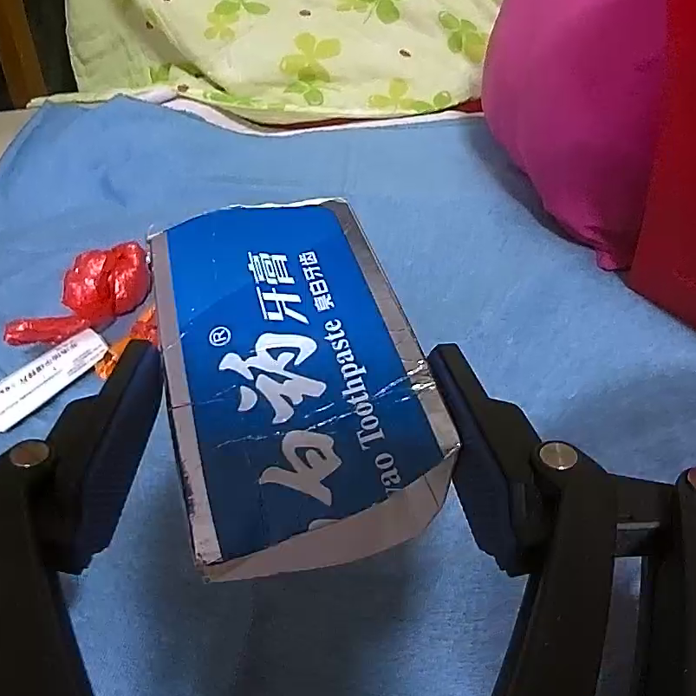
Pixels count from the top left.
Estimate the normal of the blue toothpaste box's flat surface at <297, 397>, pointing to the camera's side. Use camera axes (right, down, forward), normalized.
[0.06, -0.55, -0.84]
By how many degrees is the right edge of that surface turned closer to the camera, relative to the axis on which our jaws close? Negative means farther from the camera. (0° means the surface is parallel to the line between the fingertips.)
2
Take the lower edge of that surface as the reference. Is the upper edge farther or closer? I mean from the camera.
farther
